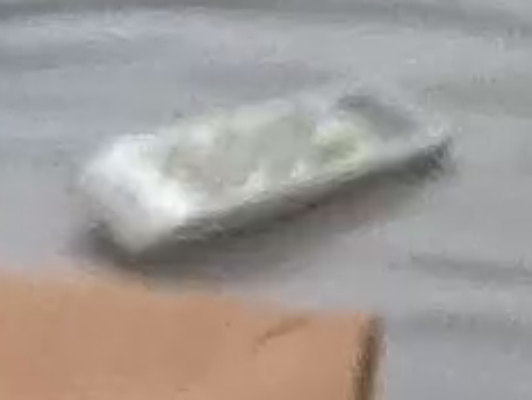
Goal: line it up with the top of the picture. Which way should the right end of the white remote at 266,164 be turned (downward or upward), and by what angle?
Turn it 16° down
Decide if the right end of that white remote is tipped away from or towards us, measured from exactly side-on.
Away
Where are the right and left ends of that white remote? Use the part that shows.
445,113 and 87,215
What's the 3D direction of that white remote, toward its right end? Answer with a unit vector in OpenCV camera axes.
[0.79, -0.24, 0.57]
